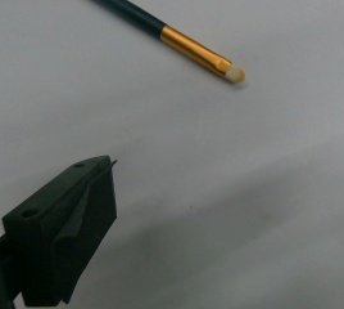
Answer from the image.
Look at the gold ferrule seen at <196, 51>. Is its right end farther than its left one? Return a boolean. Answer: False
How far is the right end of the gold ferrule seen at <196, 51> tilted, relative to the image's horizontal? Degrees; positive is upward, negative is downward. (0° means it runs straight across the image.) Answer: -30
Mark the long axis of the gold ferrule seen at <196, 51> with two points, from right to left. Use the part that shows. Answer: <228, 70> and <162, 31>
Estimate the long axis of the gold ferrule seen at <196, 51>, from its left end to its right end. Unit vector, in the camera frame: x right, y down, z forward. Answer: (0.86, 0.50, -0.11)
